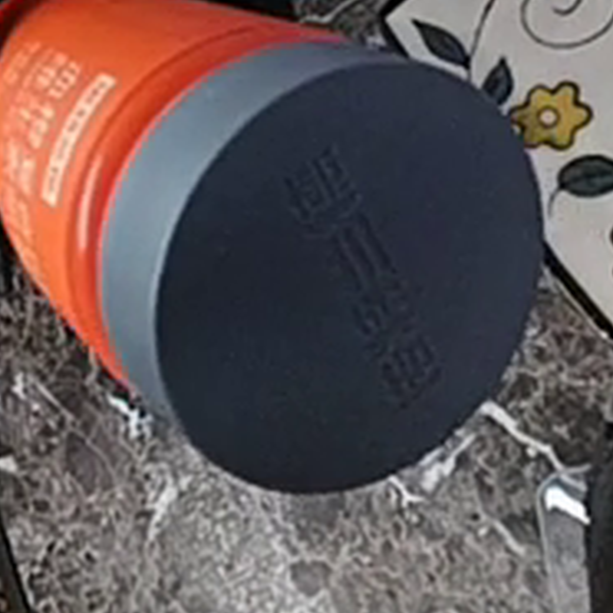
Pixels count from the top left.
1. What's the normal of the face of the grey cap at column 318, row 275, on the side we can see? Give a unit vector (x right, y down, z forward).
[0.49, 0.31, -0.81]
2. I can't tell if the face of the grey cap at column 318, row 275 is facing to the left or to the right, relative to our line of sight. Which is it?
to the right
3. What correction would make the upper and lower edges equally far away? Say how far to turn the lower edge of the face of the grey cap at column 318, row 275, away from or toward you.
turn it toward me by 20 deg
